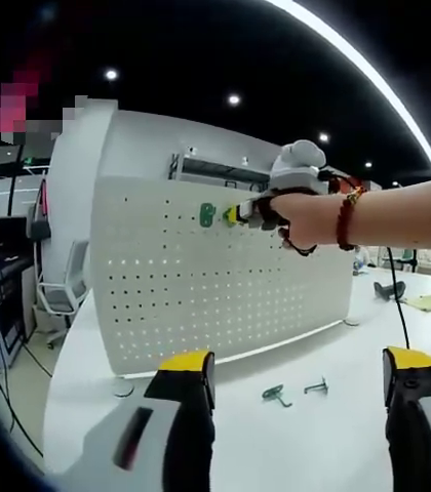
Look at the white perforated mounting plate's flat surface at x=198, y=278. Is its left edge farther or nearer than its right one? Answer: Nearer
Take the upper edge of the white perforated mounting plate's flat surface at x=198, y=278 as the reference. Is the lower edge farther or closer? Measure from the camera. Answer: Farther
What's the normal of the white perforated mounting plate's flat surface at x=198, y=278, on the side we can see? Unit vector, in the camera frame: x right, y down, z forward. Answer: (0.36, 0.08, -0.93)
